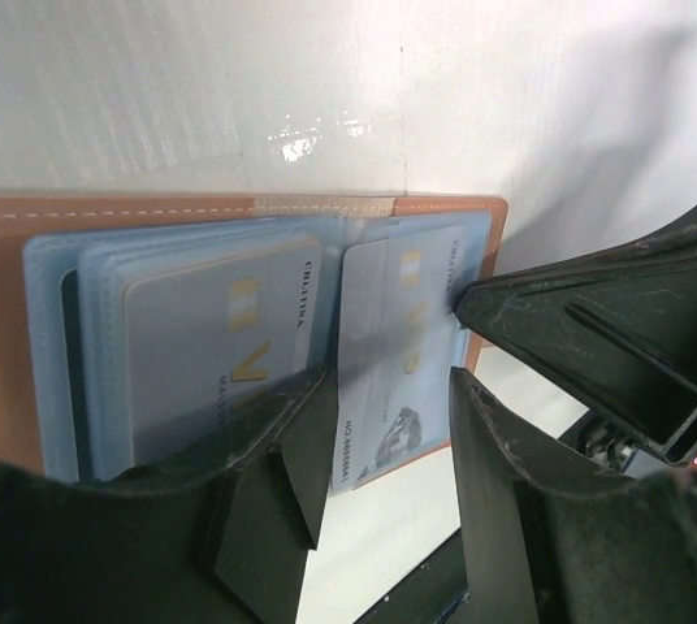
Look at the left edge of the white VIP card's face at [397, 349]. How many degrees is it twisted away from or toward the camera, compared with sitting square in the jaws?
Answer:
45° toward
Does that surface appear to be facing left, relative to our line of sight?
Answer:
no
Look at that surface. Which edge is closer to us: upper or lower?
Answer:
upper
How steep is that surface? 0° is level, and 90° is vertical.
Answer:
3°
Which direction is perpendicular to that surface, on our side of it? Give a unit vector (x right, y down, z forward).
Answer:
[0.62, 0.34, -0.70]
